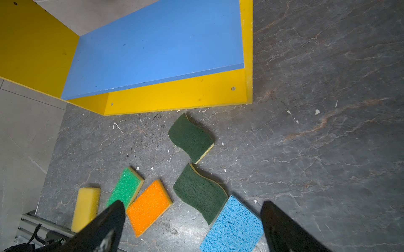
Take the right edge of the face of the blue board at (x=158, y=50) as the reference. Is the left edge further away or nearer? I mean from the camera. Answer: Further away.
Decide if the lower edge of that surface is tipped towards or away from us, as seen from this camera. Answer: Towards.
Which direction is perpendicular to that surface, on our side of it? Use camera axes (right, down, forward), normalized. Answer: x=-0.33, y=-0.26, z=-0.91
